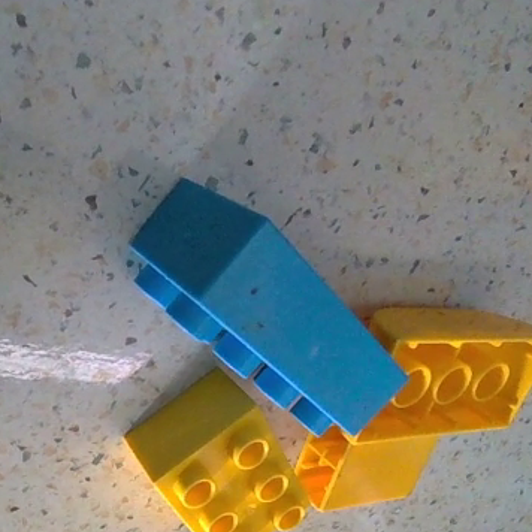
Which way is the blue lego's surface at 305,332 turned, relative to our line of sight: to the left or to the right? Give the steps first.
Normal (right, down, forward): [0.56, 0.35, -0.75]
Result: to the right
